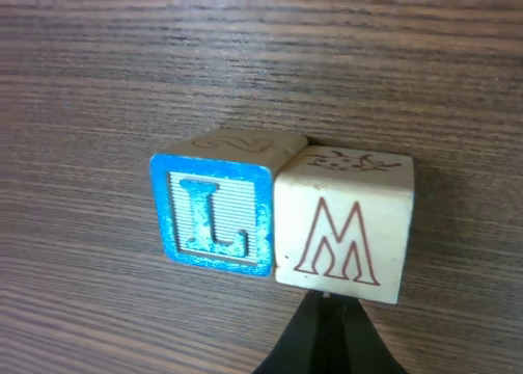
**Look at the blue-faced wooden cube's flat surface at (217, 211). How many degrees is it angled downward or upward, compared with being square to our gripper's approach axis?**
Up by 4 degrees

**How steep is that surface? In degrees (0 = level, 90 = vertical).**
1 degree

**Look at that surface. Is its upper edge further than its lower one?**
Nope

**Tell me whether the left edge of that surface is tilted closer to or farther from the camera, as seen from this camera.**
Farther

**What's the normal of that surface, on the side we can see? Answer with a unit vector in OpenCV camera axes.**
x=-0.39, y=0.37, z=-0.85

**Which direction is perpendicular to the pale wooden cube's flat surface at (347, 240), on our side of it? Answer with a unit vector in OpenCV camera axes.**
x=-0.38, y=0.36, z=-0.85

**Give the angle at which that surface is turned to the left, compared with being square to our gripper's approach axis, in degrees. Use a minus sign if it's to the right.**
11

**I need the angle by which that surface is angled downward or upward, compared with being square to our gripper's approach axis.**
Up by 4 degrees

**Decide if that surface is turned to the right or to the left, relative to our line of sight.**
Left

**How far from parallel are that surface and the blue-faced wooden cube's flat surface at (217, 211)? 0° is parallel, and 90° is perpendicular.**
0 degrees

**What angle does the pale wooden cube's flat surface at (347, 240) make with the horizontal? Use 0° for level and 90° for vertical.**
1 degree

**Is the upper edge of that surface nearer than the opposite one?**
Yep

